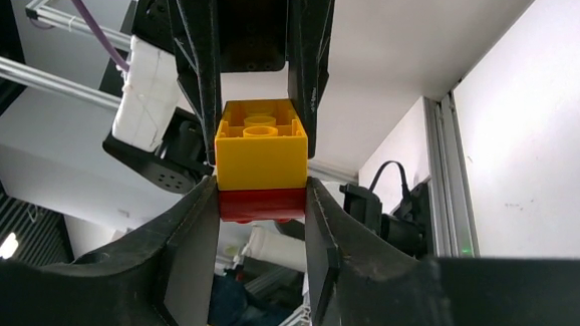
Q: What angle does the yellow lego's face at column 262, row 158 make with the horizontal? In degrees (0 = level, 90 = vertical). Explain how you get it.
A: Normal (right, down, forward): (0.06, 0.31, -0.95)
Up: (-0.93, -0.33, -0.18)
Result: 90 degrees
